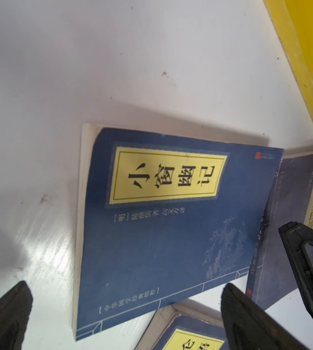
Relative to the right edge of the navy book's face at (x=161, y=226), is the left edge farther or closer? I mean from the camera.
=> closer
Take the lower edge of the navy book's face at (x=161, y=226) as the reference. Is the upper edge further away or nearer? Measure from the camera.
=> nearer
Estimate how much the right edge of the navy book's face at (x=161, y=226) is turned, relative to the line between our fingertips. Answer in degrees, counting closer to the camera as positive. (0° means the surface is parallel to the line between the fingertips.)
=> -25
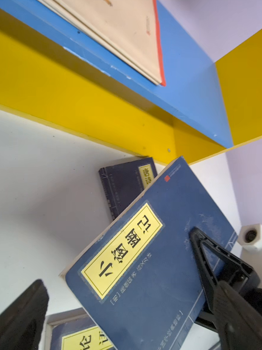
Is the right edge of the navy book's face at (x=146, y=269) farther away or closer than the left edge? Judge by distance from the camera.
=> farther away
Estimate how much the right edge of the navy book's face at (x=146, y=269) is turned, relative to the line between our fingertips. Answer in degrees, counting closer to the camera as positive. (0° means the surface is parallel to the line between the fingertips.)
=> -27
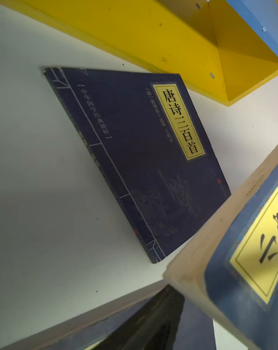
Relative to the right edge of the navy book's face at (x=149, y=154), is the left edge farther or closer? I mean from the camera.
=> closer
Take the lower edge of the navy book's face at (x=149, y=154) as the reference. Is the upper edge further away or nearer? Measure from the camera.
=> further away
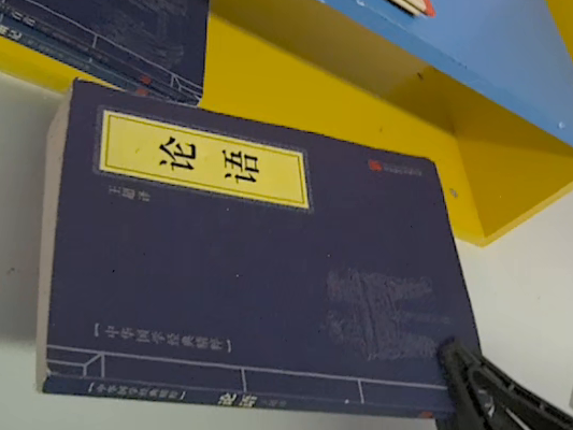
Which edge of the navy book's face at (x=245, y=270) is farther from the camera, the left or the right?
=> the right edge
